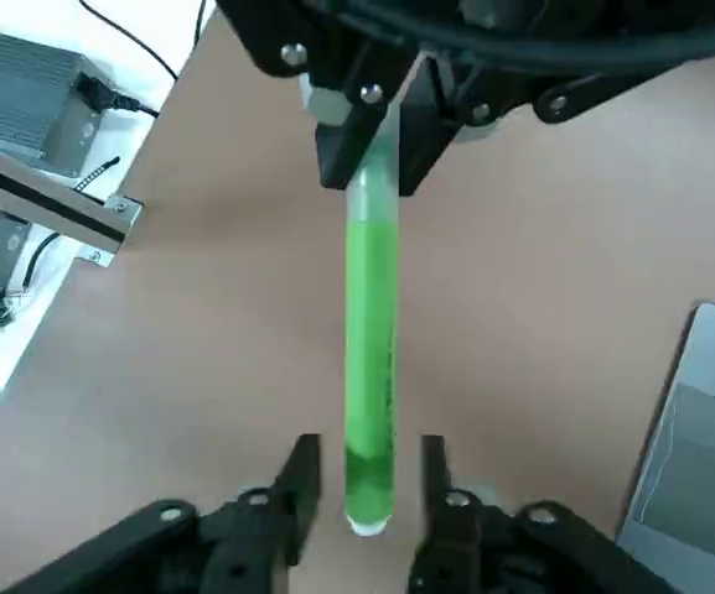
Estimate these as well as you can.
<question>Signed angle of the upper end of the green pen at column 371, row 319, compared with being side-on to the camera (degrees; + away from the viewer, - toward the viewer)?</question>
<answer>-3</answer>
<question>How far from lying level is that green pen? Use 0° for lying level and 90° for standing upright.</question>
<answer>8°</answer>
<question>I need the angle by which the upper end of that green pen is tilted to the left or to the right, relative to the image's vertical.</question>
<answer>To the right by 1°</answer>
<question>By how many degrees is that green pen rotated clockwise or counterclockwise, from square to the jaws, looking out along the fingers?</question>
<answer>Clockwise by 1°</answer>
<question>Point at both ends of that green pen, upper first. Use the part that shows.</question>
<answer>column 375, row 109 and column 367, row 535</answer>
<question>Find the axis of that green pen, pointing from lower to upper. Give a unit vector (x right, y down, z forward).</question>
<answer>x=0.02, y=-1.00, z=0.00</answer>
